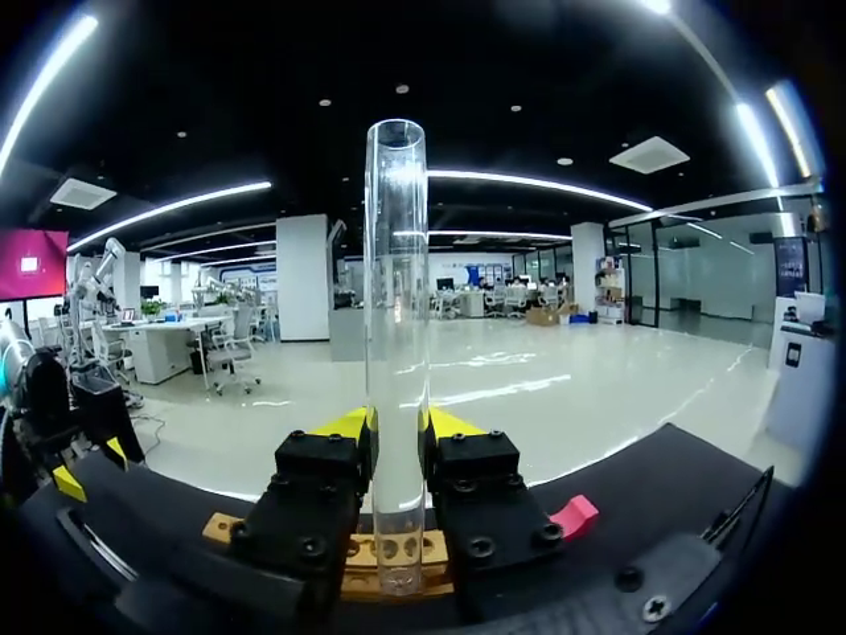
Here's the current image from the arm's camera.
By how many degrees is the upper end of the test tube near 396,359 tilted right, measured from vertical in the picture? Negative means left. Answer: -1
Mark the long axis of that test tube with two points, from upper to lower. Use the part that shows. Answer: 396,119 and 401,594
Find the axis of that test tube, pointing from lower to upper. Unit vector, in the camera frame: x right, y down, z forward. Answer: x=-0.01, y=-1.00, z=0.02
